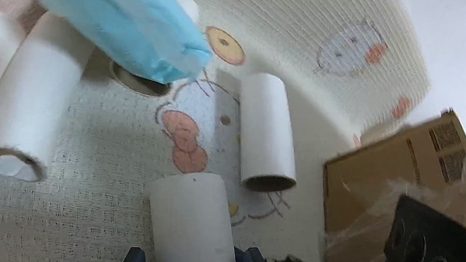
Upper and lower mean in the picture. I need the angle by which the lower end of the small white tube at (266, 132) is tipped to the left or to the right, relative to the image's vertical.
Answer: right by 2°
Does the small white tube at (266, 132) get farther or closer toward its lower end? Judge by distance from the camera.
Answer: closer
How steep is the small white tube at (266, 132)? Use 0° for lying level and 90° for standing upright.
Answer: 3°
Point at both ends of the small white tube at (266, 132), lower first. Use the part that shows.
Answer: (267, 191) and (262, 73)
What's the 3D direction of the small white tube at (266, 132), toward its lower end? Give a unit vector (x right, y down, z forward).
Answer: (-0.03, 0.86, -0.51)
